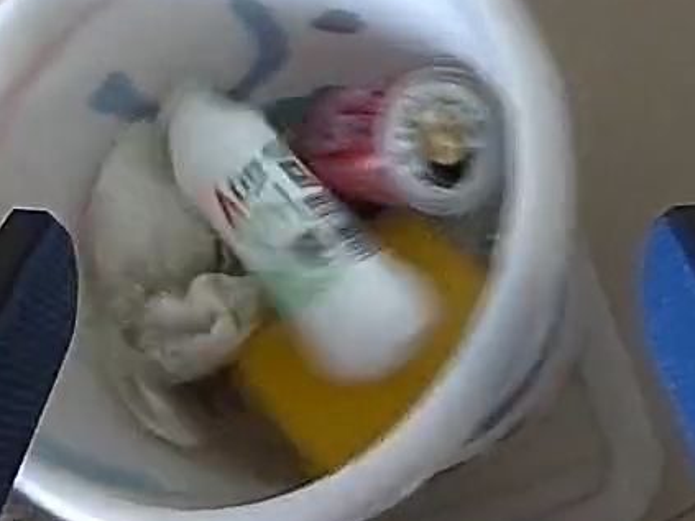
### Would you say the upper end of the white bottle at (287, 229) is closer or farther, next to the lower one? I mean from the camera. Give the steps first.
Ends: upper (178, 90); lower (399, 366)
Axis, lower to upper (right, down, forward): x=-0.60, y=-0.73, z=0.33
Result: farther

